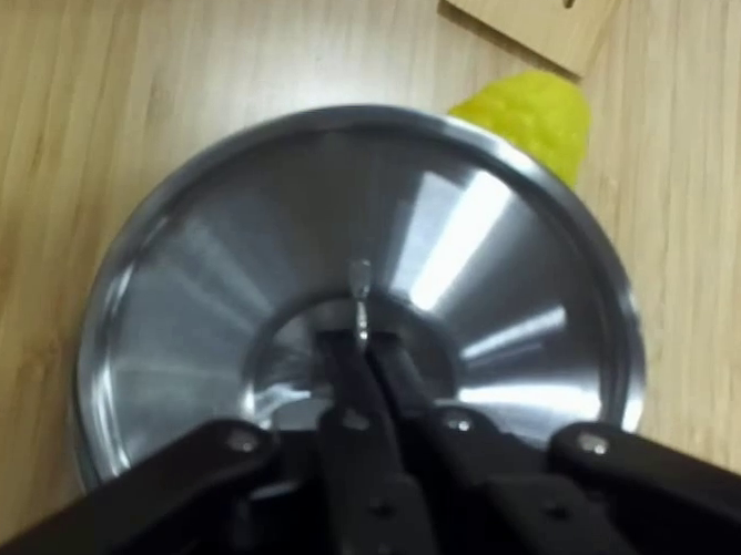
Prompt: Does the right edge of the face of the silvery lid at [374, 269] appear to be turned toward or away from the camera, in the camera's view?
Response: Away.

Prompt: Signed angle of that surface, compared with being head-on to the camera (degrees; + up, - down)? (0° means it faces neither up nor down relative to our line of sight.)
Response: 4

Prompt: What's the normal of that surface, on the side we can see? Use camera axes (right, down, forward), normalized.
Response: [0.16, -0.06, -0.98]

